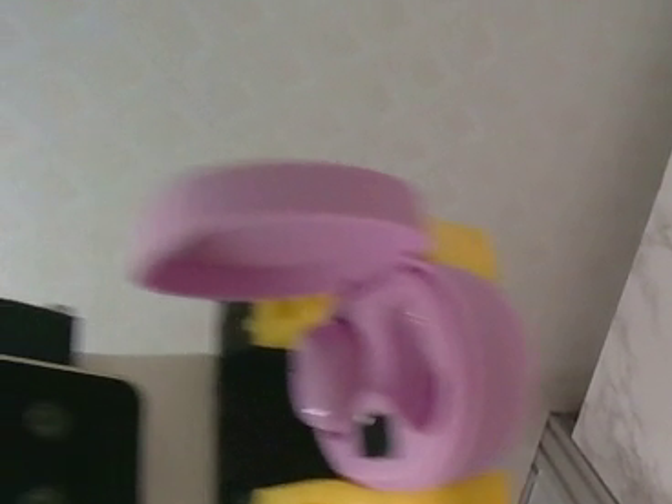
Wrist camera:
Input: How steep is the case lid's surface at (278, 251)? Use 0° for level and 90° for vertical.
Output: 80°
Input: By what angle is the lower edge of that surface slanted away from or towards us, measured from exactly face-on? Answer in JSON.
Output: {"direction": "away", "degrees": 71}
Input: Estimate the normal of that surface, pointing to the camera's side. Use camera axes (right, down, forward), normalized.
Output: x=0.05, y=0.95, z=-0.32
